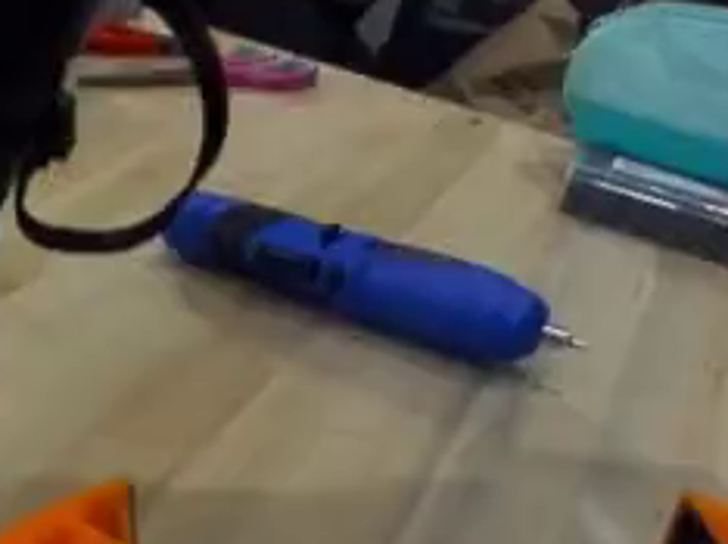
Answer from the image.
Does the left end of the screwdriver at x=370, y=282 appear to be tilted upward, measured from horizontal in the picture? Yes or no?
Yes
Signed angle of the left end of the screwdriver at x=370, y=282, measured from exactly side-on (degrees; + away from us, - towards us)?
8
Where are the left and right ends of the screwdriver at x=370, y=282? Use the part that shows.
x=170, y=215 and x=581, y=352
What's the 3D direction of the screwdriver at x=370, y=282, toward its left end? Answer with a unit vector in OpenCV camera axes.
(-0.93, -0.33, 0.14)
